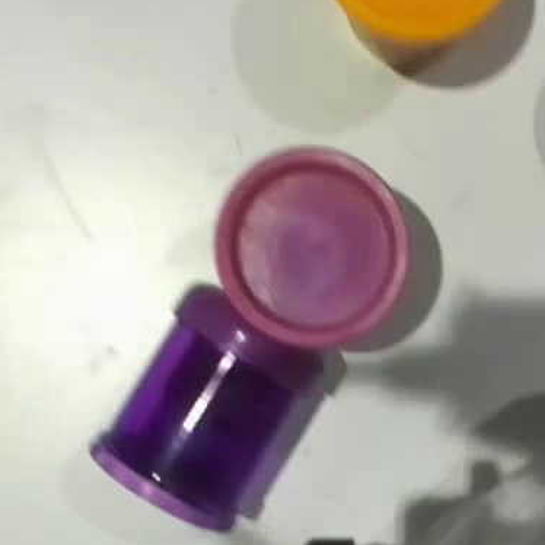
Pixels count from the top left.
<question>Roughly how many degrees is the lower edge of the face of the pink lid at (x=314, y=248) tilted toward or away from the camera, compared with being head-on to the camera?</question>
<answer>2° toward.</answer>
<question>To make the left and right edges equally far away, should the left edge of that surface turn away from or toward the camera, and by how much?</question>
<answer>Turn it 3° toward the camera.</answer>
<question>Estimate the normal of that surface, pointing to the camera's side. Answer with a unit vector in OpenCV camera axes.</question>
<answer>x=-0.09, y=-0.02, z=-1.00</answer>
